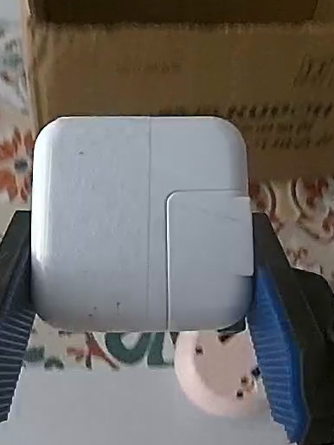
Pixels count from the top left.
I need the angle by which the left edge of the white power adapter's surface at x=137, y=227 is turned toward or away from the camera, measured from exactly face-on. toward by 1 degree
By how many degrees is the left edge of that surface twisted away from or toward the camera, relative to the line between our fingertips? toward by 1 degree
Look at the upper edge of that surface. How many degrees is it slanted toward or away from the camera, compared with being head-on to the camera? away by 7 degrees
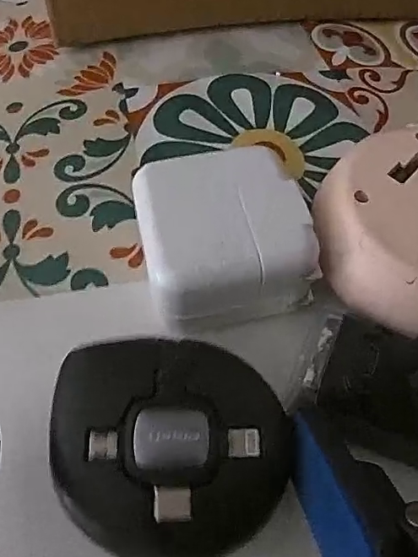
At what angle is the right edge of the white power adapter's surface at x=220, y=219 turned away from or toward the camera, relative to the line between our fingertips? toward by 7 degrees
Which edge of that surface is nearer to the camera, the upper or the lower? lower
